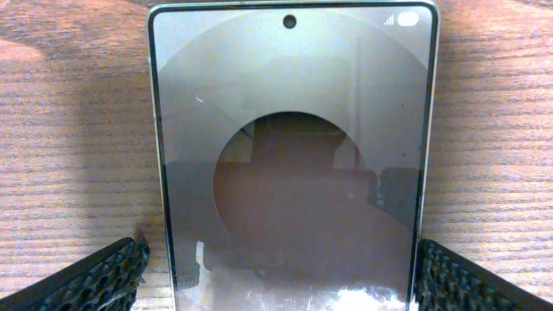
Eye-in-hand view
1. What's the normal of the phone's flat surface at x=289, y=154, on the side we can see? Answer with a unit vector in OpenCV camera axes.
[-0.02, 0.21, -0.98]
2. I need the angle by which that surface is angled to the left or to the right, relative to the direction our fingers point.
0 degrees
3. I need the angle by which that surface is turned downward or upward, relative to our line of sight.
down by 12 degrees
